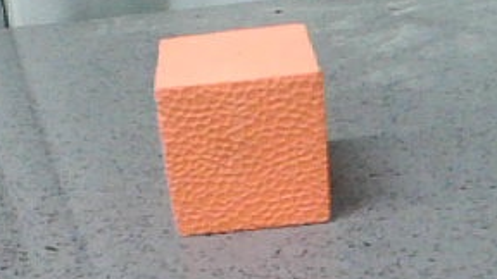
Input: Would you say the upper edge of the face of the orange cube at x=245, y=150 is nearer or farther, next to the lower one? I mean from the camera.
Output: nearer
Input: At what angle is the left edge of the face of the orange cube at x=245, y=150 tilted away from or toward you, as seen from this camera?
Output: toward by 3 deg
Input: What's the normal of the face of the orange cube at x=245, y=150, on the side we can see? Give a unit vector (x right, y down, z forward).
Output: (0.04, 0.39, -0.92)
